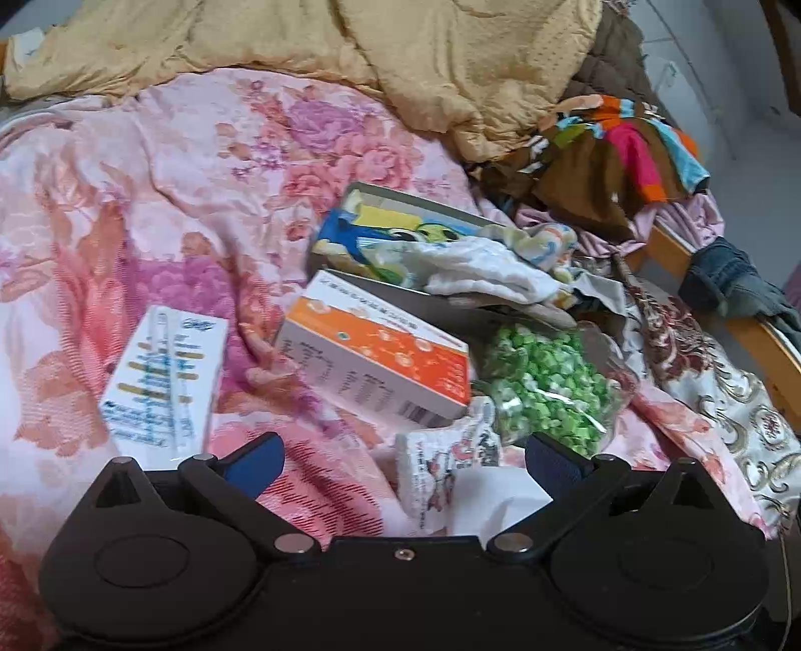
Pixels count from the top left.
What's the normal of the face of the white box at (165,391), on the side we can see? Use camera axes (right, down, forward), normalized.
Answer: x=0.39, y=-0.79, z=-0.46
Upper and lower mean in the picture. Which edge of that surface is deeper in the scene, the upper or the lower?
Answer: the upper edge
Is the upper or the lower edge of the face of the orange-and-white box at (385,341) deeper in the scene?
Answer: the upper edge
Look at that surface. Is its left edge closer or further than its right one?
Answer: closer
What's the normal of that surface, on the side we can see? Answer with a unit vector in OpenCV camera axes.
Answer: x=0.46, y=-0.74, z=-0.49
